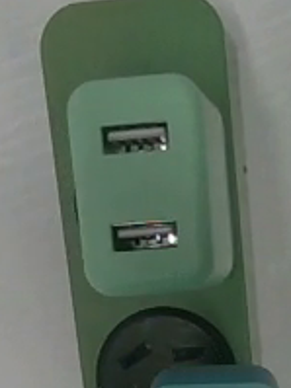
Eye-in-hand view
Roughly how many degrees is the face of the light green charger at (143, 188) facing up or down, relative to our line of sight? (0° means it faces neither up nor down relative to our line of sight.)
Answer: 3° up
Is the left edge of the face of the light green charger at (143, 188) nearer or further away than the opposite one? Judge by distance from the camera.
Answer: Further away
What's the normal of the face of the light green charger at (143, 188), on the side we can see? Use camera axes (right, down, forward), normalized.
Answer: x=-0.17, y=-0.04, z=-0.99
